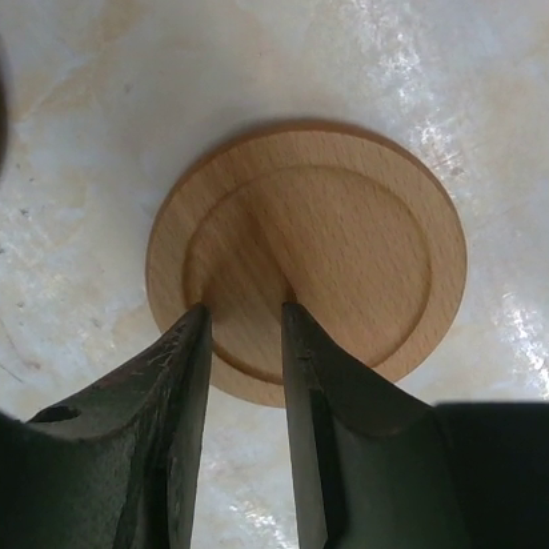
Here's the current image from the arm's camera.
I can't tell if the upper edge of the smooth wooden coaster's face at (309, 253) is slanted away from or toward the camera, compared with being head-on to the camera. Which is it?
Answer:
Toward the camera
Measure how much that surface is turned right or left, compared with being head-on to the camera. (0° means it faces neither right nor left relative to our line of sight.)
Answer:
4° right
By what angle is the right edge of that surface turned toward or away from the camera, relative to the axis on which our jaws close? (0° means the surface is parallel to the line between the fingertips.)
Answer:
2° toward the camera
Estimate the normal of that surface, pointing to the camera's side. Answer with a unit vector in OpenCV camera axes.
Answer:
x=0.00, y=0.45, z=-0.89
